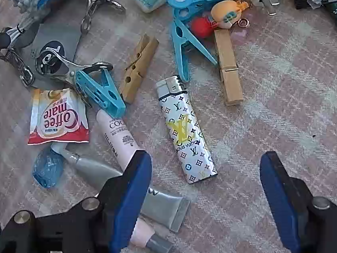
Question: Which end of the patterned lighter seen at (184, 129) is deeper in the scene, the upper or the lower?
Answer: Upper

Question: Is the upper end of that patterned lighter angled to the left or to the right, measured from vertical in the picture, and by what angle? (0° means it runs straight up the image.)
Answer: Left by 18 degrees

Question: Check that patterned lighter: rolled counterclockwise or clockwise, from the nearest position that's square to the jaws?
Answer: CCW

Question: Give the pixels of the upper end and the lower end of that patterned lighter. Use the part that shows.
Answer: (167, 77) and (201, 181)

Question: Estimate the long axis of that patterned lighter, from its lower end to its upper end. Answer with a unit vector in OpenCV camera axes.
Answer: x=-0.28, y=-0.93, z=0.23

